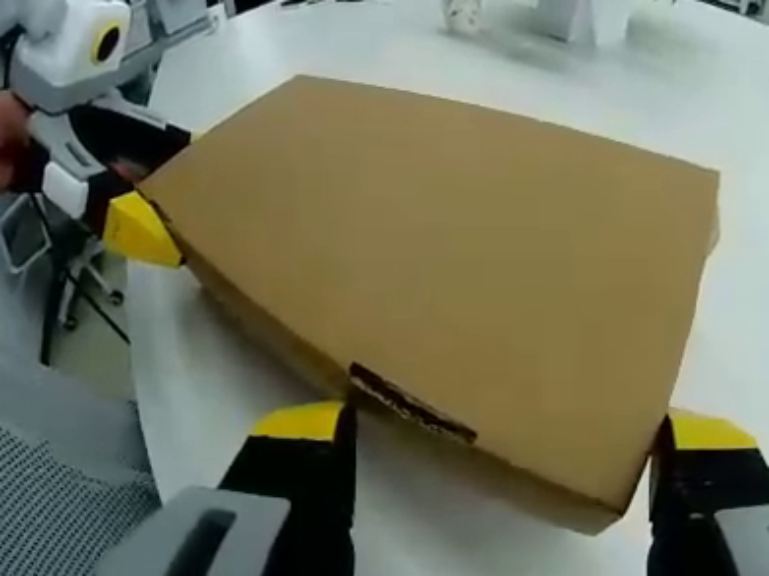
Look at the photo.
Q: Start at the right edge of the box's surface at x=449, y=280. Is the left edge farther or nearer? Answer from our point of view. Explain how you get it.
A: Normal (right, down, forward): x=-0.24, y=-0.61, z=-0.76
Result: Farther.
